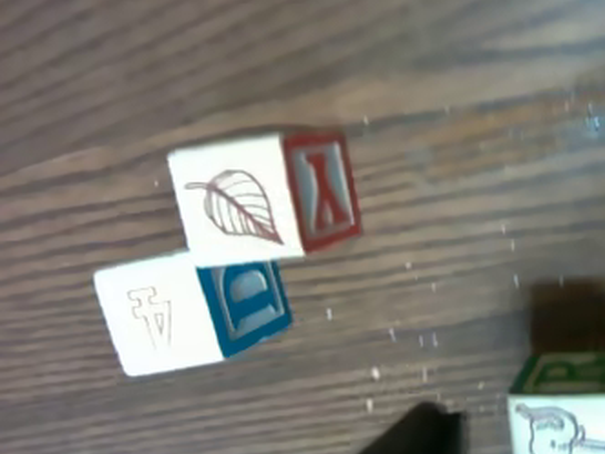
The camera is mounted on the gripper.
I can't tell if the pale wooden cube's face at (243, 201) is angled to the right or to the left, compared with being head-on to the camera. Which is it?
Left
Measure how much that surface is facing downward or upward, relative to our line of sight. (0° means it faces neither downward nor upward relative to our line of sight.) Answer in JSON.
{"direction": "down", "degrees": 9}
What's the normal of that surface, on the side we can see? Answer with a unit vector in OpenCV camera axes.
(-0.53, 0.16, -0.83)
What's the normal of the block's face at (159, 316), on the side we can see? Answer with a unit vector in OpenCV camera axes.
(-0.54, 0.15, -0.83)
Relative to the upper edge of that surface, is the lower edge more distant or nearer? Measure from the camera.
More distant
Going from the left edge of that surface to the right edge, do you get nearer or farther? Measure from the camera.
Nearer
